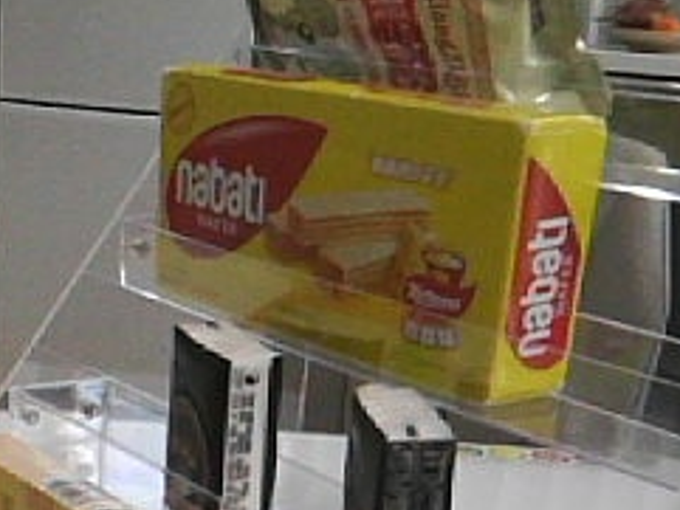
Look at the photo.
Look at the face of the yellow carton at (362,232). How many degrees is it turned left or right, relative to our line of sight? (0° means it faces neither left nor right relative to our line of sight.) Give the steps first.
Normal (right, down, forward): x=-0.73, y=0.07, z=-0.68
Result: Left by 46°.
